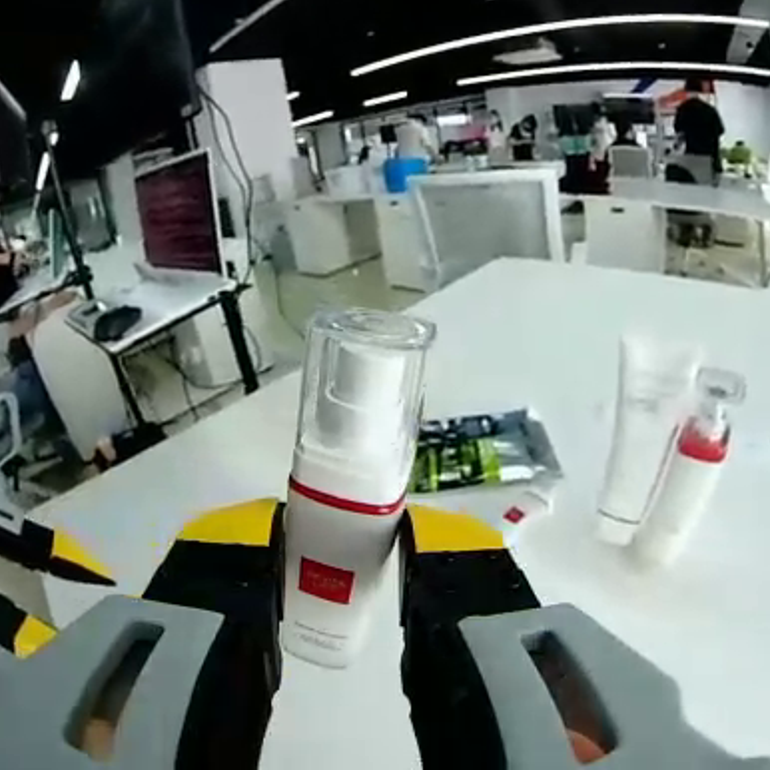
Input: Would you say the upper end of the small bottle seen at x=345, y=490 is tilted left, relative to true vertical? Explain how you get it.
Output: Ends: upper x=371, y=310; lower x=315, y=664
Axis, lower to upper (right, down, forward): [0.15, -0.93, -0.34]
Up: [-0.12, -0.85, -0.51]
Result: no
